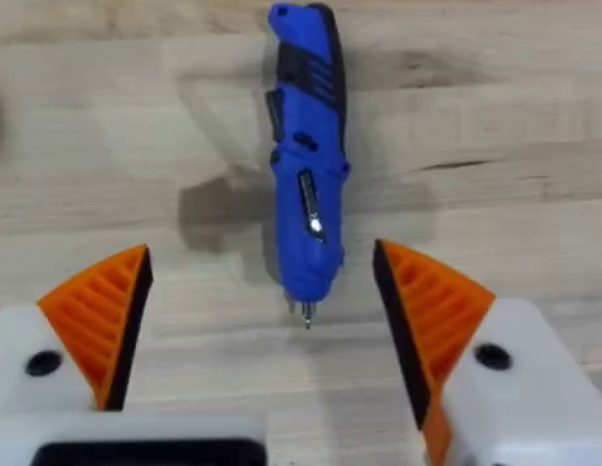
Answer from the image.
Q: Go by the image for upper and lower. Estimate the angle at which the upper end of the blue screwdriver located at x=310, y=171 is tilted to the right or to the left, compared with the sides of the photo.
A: 0 degrees.
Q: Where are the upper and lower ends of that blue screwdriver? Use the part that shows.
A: x=311, y=2 and x=309, y=328
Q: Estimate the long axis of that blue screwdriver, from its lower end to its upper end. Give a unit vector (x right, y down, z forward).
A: x=0.00, y=-0.99, z=-0.15
